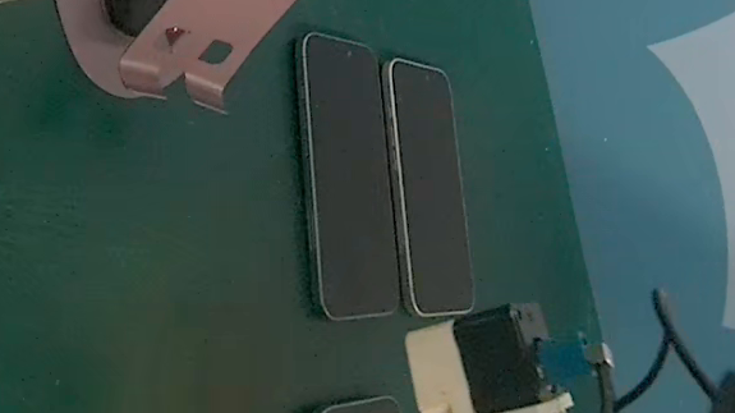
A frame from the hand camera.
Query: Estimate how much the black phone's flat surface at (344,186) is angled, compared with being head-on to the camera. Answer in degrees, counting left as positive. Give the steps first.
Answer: Normal (right, down, forward): (0.81, -0.13, -0.57)
Result: -54
